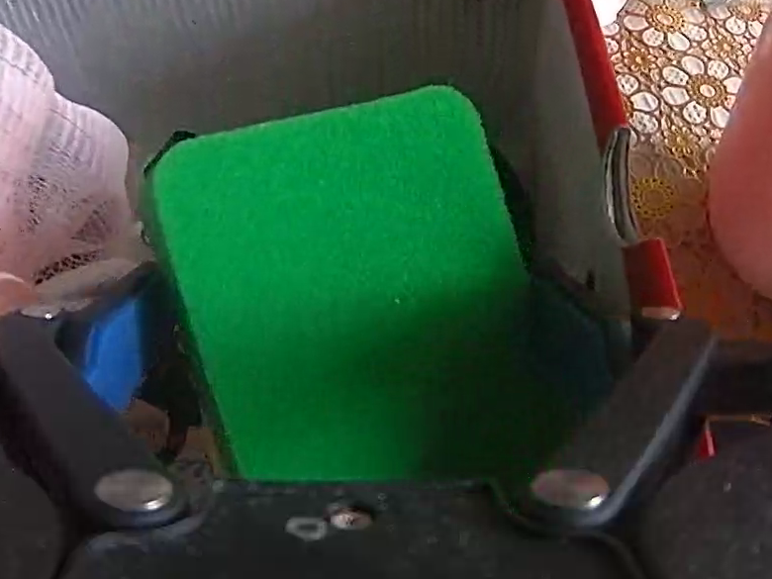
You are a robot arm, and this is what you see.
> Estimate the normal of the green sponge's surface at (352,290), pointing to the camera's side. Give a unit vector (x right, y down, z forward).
[0.33, 0.04, -0.94]
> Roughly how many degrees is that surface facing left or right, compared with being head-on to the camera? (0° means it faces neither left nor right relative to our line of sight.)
Right by 17°.
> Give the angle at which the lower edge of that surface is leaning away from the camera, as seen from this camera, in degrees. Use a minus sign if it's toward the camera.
3
